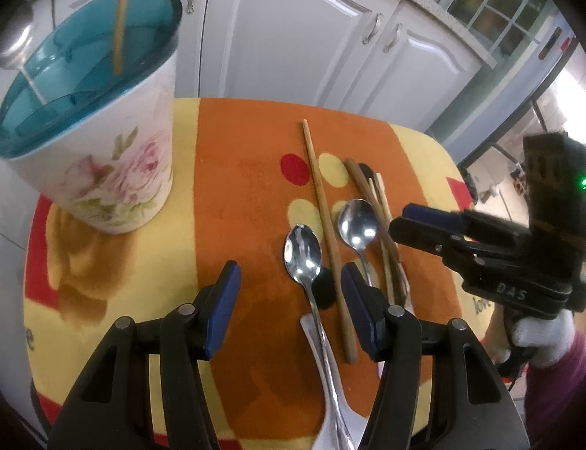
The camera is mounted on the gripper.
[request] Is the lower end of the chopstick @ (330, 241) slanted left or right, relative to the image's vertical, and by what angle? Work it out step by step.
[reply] Ends: lower (351, 363); upper (302, 119)
Result: 11° right
